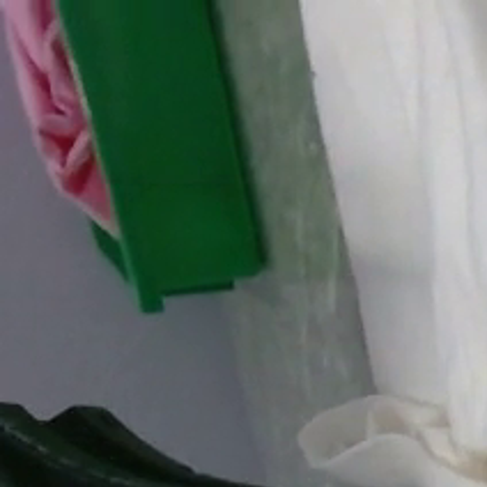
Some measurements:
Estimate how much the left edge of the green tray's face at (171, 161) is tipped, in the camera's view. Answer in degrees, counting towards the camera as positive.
13

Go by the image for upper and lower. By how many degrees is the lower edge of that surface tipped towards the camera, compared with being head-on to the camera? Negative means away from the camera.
-2

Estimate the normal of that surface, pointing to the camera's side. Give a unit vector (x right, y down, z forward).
x=0.28, y=0.09, z=-0.96

